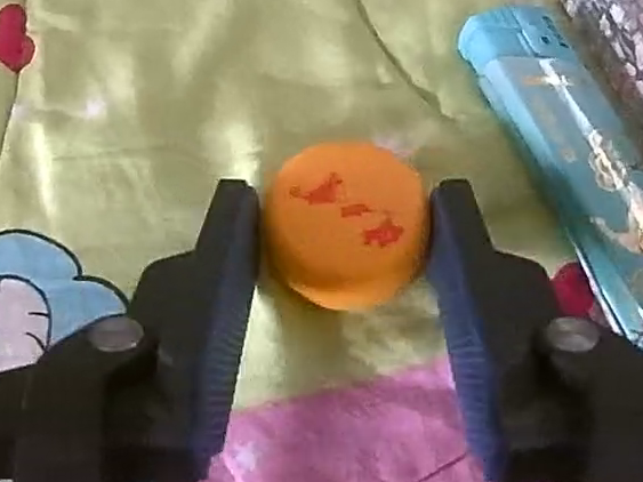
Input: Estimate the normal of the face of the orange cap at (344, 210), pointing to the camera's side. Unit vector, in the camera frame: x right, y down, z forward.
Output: [-0.07, -0.47, -0.88]
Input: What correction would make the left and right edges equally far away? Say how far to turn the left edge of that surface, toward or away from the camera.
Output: turn it 3 degrees toward the camera
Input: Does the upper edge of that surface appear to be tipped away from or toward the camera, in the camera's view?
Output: away from the camera
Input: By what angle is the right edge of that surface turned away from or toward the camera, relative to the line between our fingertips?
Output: 3 degrees toward the camera
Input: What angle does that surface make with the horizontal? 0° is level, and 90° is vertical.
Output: 8 degrees
